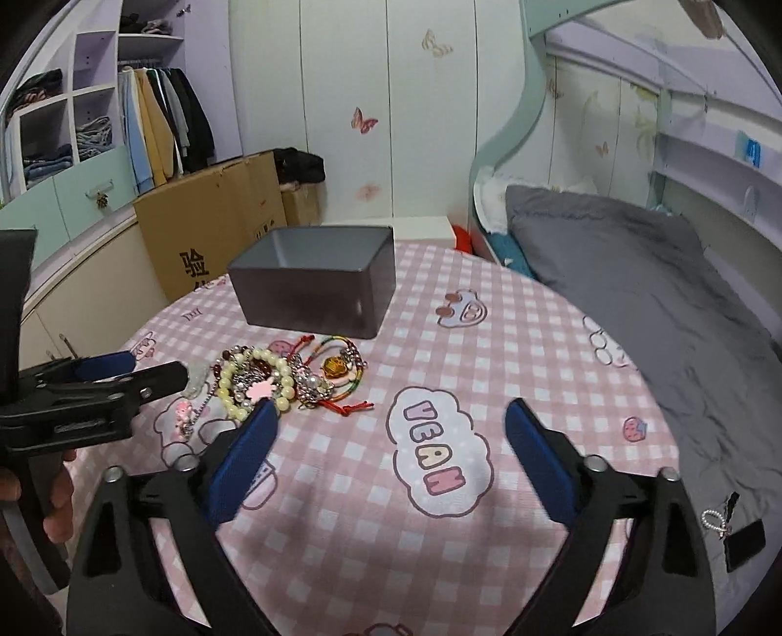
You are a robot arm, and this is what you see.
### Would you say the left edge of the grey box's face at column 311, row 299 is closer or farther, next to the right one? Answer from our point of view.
Farther

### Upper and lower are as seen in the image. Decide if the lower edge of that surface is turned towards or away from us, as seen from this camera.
Away

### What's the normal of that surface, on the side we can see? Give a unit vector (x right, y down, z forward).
(-0.21, 0.60, -0.77)

